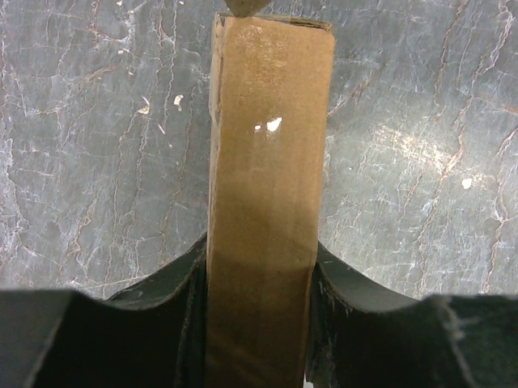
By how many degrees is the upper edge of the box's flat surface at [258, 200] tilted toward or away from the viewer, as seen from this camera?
toward the viewer by 7°
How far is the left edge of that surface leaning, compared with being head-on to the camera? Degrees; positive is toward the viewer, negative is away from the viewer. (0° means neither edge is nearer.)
2
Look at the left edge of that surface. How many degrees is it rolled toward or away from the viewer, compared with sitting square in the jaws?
toward the viewer by 3°
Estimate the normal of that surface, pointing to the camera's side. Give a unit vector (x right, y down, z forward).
x=0.04, y=0.11, z=-0.99
